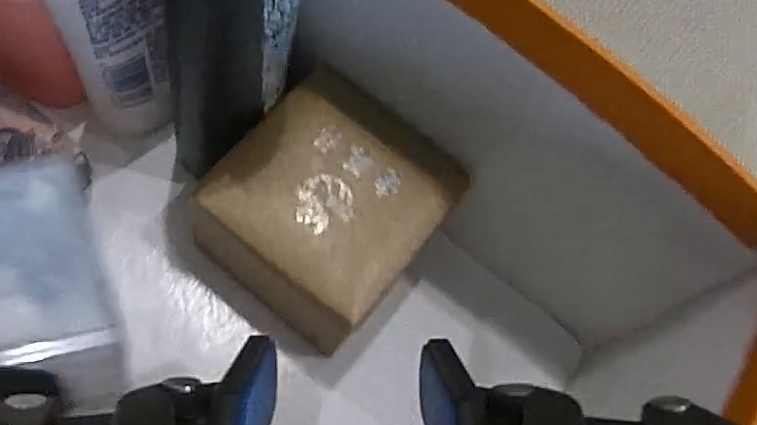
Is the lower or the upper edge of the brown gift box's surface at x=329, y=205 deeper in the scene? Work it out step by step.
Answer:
Normal (right, down, forward): [0.24, -0.38, -0.89]
Result: upper
